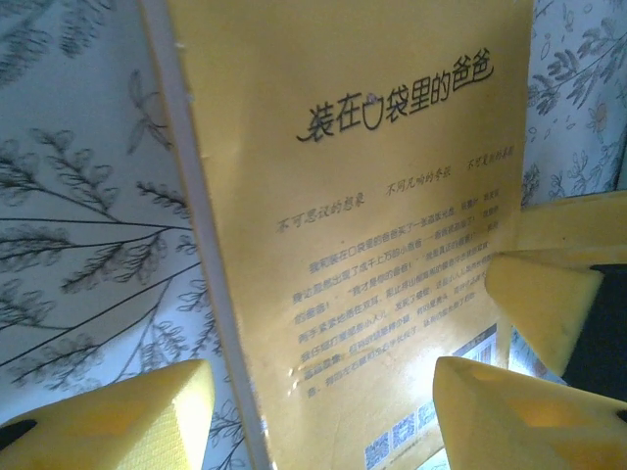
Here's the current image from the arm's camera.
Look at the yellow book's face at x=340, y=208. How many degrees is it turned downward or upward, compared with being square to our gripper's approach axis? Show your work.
Normal (right, down, forward): [0.54, 0.20, -0.82]
Fingers: [0.01, -0.43, 0.90]
Result: Upward by 12 deg
